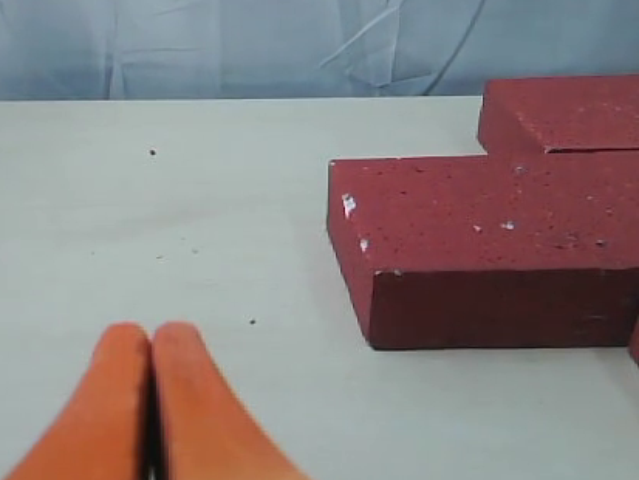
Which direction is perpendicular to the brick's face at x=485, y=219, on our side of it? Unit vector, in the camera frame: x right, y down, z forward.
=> (0.06, -0.83, -0.55)
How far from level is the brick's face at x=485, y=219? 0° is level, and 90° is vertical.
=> 1 degree
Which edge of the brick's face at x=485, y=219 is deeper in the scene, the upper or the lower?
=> The upper edge
